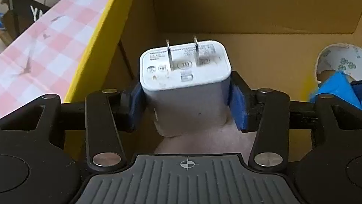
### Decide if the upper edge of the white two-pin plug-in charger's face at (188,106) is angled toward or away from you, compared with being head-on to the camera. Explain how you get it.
Normal (right, down, forward): x=0.13, y=0.81, z=-0.57
Result: Toward.

